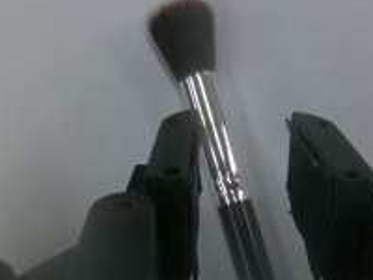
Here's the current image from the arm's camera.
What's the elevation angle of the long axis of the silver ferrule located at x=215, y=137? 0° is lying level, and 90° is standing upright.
1 deg.
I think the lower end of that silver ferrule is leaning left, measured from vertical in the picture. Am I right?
No.
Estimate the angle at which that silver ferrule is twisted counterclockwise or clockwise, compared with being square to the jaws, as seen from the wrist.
16 deg counterclockwise.
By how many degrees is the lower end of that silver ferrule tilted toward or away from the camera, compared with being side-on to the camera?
7 deg toward the camera.
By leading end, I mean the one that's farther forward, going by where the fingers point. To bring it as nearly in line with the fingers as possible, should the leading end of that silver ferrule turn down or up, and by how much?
Turn it 62 deg down.
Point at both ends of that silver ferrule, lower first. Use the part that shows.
x=232, y=203 and x=198, y=72
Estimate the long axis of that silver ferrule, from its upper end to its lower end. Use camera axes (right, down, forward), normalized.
x=0.23, y=0.96, z=-0.14
